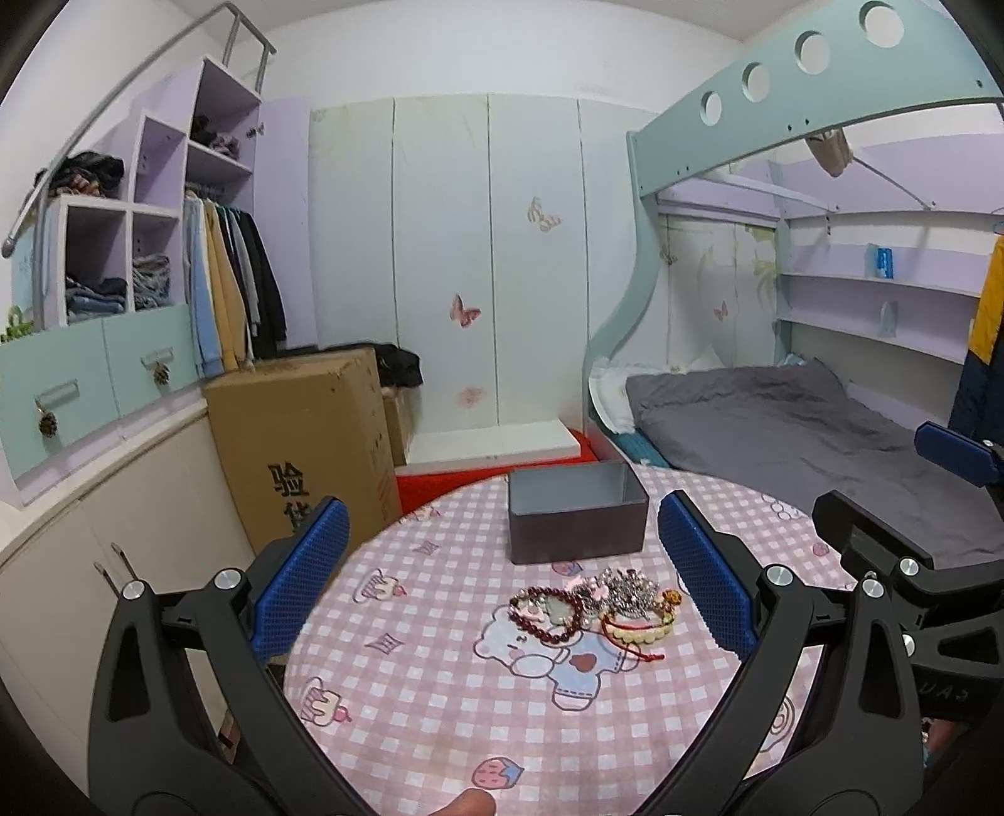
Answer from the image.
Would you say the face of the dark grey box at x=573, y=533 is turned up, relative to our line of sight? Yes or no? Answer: No.
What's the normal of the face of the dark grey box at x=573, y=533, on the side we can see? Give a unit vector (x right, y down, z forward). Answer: x=-0.01, y=0.30, z=-0.95
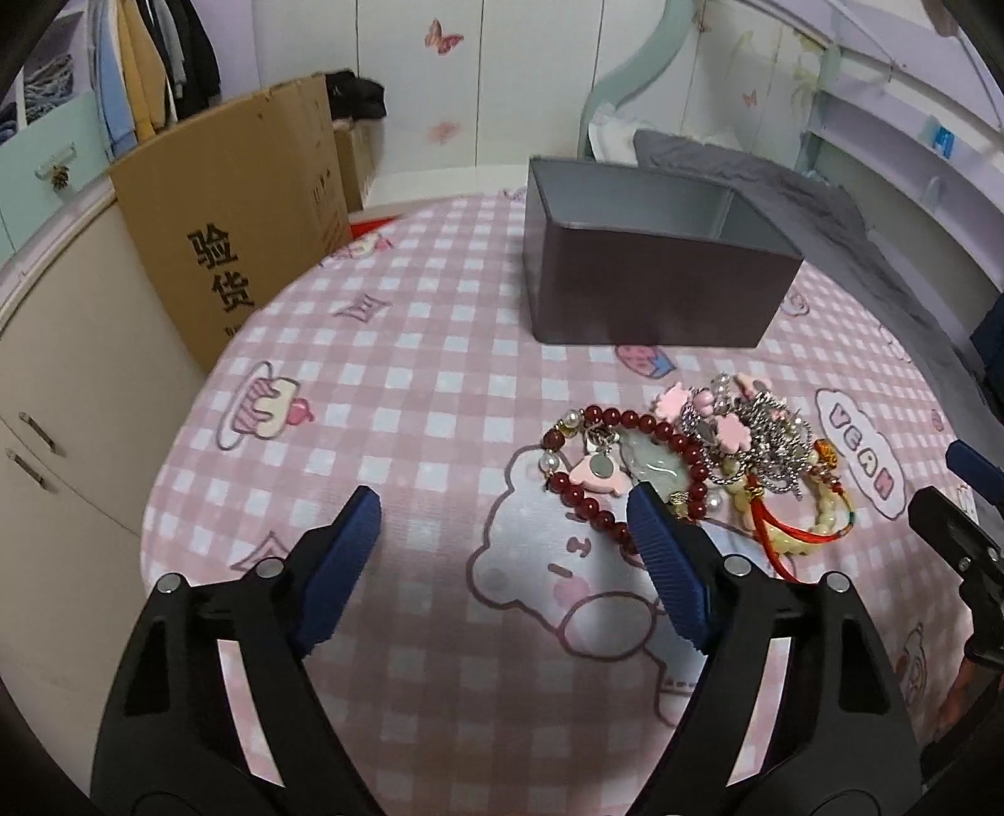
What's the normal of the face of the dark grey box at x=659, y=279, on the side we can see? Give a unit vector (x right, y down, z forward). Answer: x=0.04, y=0.81, z=-0.59
